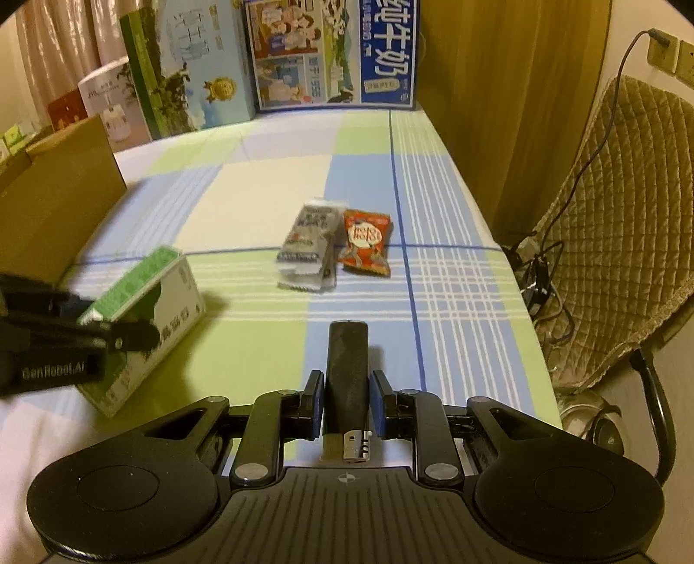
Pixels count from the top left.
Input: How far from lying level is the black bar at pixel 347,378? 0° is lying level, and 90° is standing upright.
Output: 1°
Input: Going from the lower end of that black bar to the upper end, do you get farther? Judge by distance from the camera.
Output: yes
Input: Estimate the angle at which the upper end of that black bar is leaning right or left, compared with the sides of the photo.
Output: right by 1°
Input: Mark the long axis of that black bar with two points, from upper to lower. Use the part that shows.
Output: 348,321 and 345,435
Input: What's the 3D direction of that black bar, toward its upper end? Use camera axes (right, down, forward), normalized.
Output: [0.02, -0.77, 0.64]
